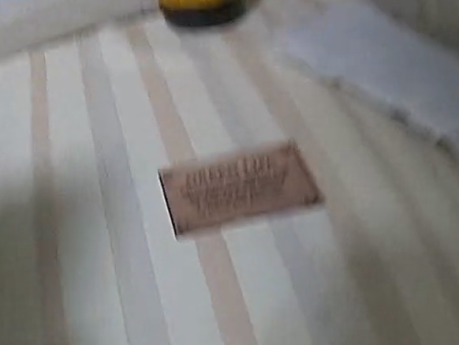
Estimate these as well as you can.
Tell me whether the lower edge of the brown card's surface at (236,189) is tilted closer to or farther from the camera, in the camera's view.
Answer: closer
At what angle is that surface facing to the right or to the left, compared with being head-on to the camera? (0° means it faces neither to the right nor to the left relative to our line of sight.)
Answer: left by 7 degrees
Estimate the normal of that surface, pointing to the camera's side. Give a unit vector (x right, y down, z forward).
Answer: x=-0.10, y=-0.70, z=-0.71
